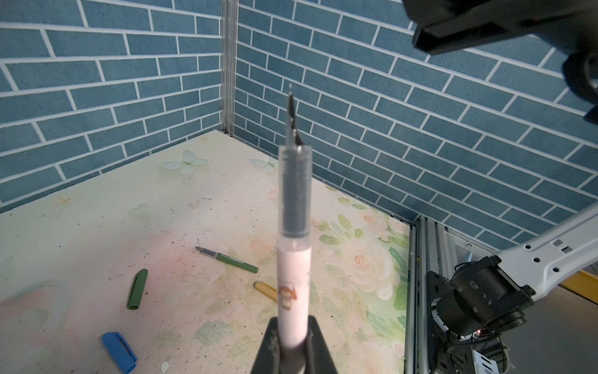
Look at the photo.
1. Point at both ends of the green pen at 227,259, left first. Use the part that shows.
195,247 and 258,271
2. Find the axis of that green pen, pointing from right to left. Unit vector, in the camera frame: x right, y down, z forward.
(-0.95, -0.31, 0.04)
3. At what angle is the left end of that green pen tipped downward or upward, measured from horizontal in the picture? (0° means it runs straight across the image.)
20° upward
